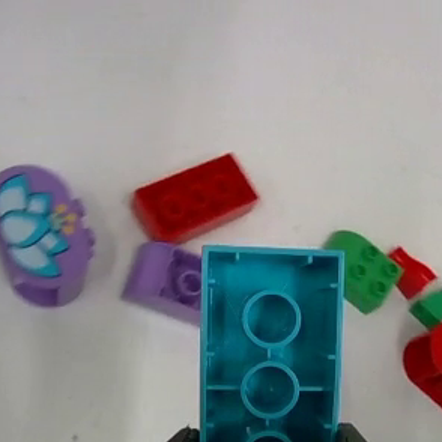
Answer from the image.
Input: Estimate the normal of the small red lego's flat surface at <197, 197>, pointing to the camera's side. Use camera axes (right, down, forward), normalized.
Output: [0.28, -0.44, -0.85]
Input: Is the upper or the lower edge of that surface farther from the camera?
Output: The upper edge
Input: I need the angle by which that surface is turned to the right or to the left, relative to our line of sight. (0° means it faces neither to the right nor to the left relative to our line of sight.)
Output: 16 deg to the right
